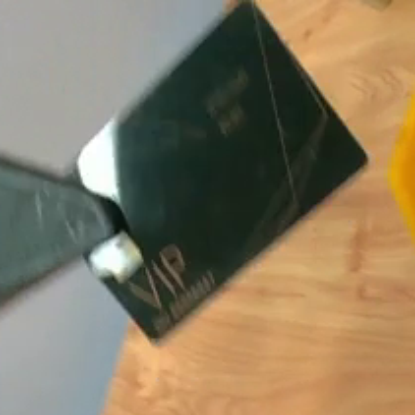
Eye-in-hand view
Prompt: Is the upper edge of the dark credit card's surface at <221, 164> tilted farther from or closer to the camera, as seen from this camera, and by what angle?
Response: 5° closer to the camera.

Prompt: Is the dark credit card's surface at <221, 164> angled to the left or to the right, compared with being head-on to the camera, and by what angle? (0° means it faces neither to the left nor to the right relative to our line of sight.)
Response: 17° to the left.

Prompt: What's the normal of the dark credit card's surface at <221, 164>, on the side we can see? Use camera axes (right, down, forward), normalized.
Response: x=-0.30, y=0.13, z=-0.94

